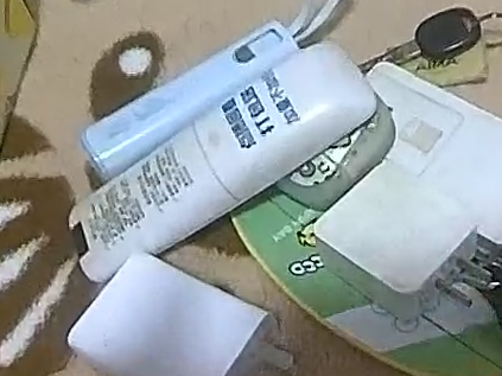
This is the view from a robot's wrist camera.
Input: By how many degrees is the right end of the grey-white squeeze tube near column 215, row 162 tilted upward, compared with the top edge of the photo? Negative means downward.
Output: 34
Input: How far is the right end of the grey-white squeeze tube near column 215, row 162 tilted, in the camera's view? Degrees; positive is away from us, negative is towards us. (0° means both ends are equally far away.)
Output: -18
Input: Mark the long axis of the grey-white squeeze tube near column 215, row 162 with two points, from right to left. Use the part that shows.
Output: column 355, row 64 and column 73, row 254
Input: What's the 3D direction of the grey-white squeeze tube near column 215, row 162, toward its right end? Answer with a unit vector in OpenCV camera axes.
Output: (0.79, -0.55, -0.27)
